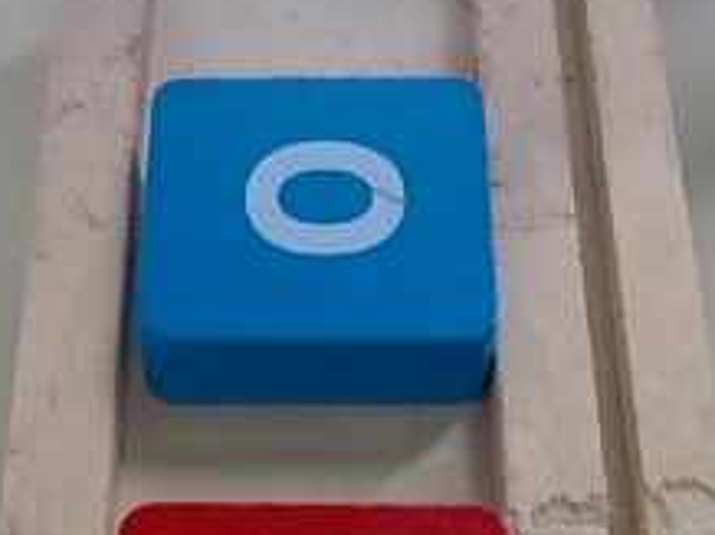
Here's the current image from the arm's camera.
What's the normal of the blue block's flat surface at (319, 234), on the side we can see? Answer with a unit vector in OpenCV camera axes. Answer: (0.02, -0.66, -0.75)
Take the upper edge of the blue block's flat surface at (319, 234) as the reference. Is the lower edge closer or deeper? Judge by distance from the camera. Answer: Closer
